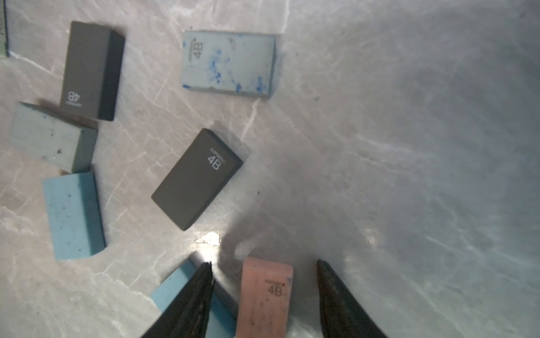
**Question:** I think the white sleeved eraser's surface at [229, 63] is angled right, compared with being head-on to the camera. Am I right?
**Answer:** Nope

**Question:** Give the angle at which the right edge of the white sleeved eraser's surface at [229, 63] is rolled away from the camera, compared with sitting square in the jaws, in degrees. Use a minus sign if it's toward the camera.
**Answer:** -8

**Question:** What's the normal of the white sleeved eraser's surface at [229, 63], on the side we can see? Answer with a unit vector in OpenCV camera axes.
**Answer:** (-0.11, 0.08, -0.99)

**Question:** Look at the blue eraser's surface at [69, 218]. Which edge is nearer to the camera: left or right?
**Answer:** Right

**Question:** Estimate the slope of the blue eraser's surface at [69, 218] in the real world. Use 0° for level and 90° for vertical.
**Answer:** 1 deg

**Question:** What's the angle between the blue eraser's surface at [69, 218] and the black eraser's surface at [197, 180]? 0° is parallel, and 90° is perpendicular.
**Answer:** 2 deg

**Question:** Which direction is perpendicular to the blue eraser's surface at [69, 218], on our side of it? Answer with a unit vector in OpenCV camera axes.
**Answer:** (-0.09, 0.07, -0.99)

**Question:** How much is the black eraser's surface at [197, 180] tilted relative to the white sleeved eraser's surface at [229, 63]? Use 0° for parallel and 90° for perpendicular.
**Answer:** 0 deg

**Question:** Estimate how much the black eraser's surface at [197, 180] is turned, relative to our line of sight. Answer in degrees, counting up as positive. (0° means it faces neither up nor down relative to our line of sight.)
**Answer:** -9

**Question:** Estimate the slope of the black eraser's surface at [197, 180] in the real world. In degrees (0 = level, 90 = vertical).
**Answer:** 1 deg

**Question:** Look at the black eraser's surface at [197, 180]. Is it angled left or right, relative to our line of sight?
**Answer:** Left

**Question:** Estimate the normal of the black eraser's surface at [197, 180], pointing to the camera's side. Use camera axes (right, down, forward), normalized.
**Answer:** (-0.12, 0.08, -0.99)

